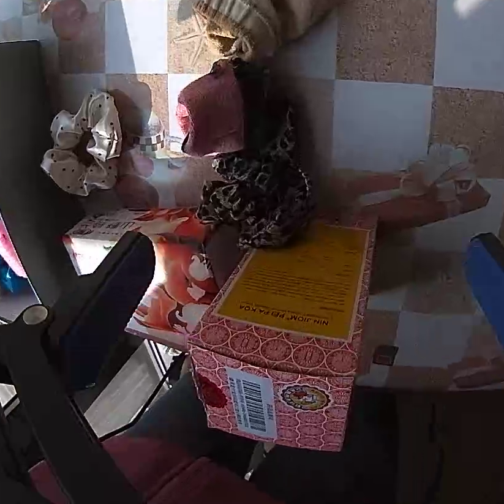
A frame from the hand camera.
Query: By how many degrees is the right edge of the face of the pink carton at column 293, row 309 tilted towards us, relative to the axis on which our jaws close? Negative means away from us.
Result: -2
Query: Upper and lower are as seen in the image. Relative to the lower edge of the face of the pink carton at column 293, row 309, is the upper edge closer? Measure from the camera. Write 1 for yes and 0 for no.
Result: 0
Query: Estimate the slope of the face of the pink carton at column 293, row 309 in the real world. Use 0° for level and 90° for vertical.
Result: 89 degrees.
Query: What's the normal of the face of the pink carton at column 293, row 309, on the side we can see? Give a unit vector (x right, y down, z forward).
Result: x=-0.03, y=-0.83, z=-0.56
